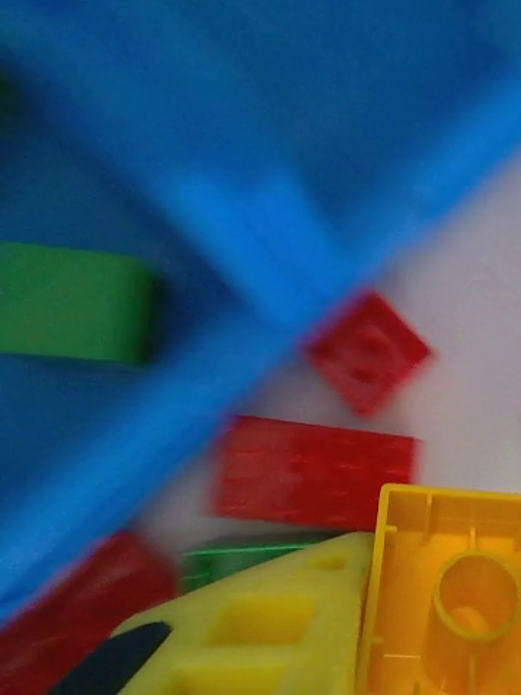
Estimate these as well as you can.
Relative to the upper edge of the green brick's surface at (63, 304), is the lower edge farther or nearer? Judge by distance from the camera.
Nearer
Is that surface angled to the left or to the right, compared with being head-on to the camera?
Left
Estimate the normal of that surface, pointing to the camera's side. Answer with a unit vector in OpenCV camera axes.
x=-0.13, y=-0.15, z=-0.98
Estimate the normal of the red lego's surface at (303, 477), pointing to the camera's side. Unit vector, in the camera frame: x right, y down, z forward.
x=-0.15, y=-0.19, z=-0.97
